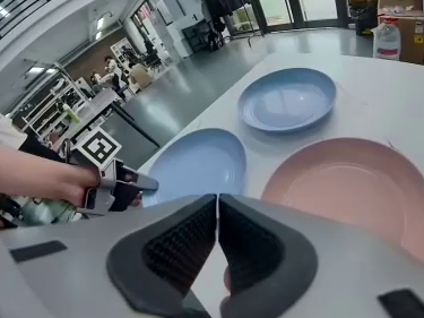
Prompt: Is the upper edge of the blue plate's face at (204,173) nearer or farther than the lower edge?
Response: Farther

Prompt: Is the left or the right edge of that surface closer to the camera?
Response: Right

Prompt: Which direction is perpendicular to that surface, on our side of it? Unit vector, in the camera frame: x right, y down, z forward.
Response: (-0.43, -0.55, -0.72)

